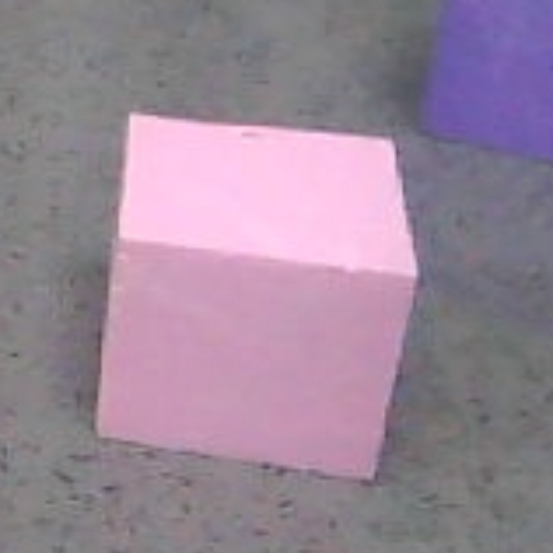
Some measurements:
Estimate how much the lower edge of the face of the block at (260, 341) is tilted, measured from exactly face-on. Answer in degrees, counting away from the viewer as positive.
36
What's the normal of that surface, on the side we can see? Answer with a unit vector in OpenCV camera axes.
[0.01, 0.56, -0.83]
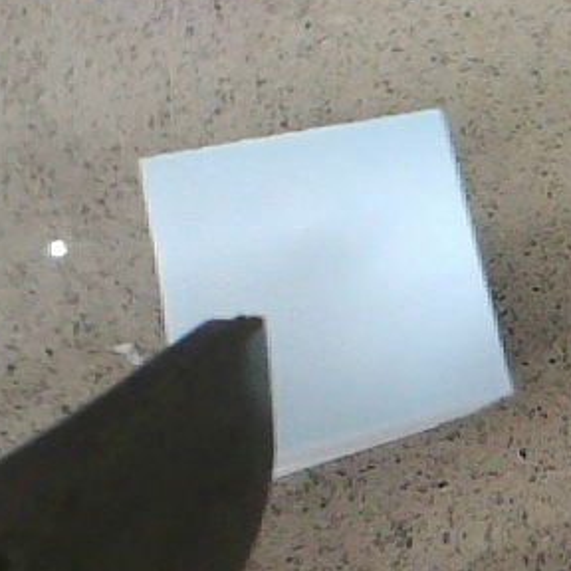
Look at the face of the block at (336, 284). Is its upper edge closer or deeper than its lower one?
Deeper
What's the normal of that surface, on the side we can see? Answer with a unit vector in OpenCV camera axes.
[-0.03, -0.19, -0.98]
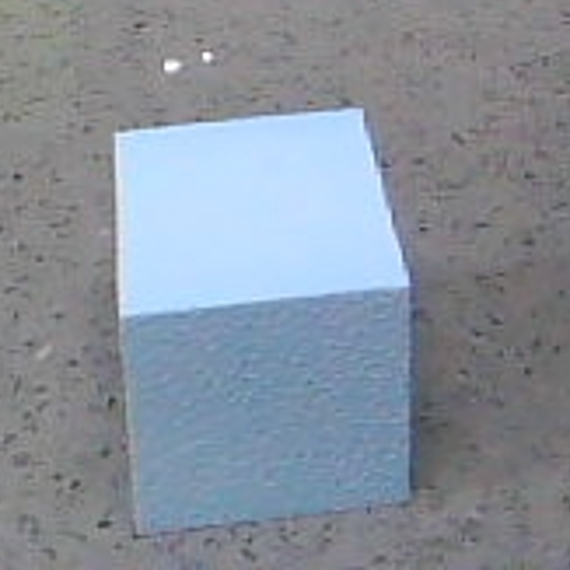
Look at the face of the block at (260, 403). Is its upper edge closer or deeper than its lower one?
Closer
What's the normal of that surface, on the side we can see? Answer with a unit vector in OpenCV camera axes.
[0.11, 0.67, -0.73]
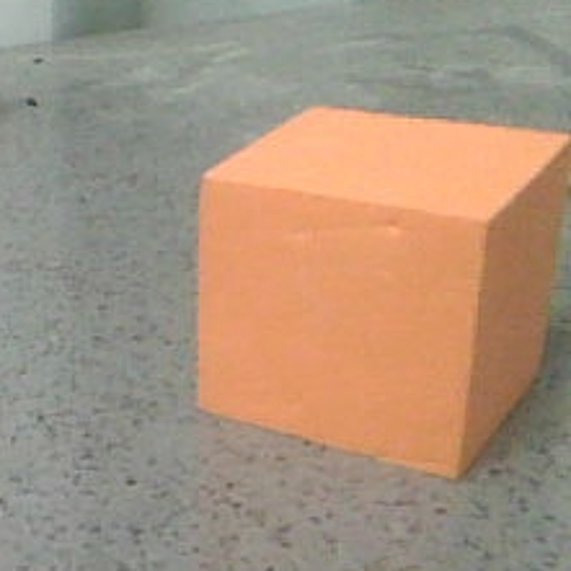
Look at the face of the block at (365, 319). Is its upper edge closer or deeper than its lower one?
Closer
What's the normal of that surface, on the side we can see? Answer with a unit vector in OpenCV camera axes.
[-0.41, 0.36, -0.83]
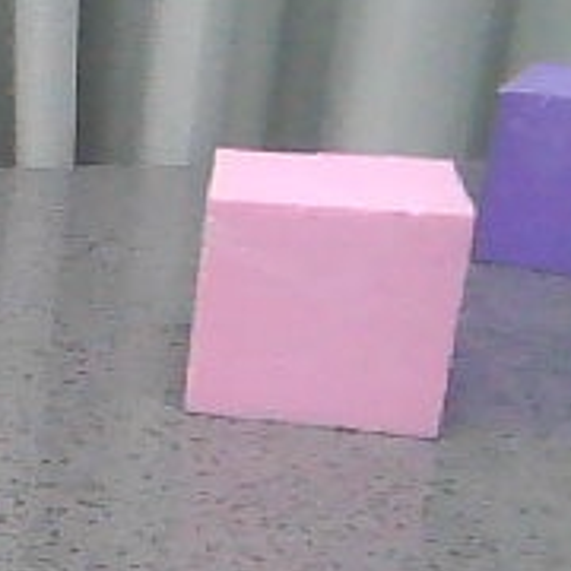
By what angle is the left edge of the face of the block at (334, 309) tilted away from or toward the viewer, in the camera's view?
1° toward
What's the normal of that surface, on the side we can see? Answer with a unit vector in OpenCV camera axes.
[-0.01, 0.30, -0.96]
